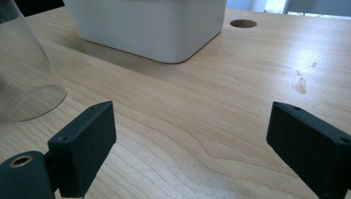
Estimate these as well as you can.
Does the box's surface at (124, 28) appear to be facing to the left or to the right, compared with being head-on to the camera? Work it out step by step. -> Normal (right, down, forward): x=-0.54, y=0.62, z=-0.58
Result: to the left
